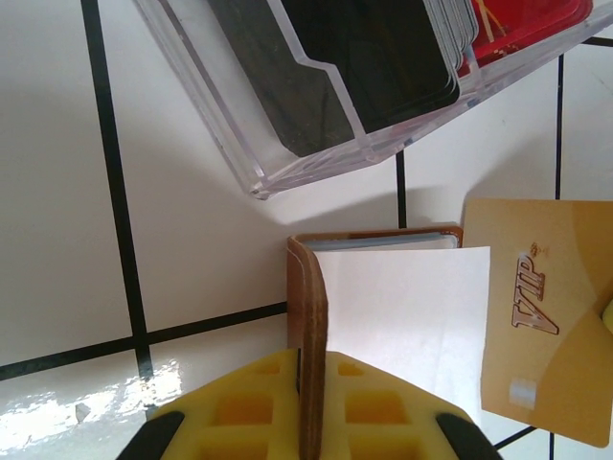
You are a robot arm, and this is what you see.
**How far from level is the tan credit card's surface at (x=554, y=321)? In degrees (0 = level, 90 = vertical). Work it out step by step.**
Normal (right, down, forward): (-0.65, -0.06, -0.76)
Up: (0.43, 0.10, -0.90)
Result: 67 deg.

